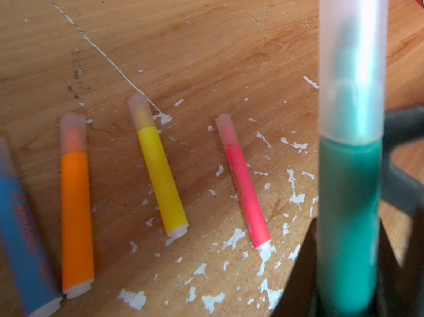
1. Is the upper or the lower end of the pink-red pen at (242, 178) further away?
the upper end
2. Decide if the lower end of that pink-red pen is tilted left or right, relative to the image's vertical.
right
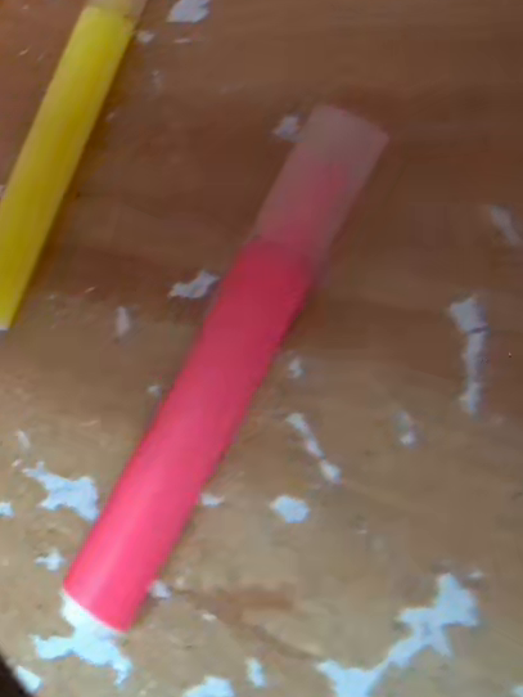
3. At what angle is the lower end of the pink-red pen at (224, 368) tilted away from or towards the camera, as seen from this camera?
0 deg
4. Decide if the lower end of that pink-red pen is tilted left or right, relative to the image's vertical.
left
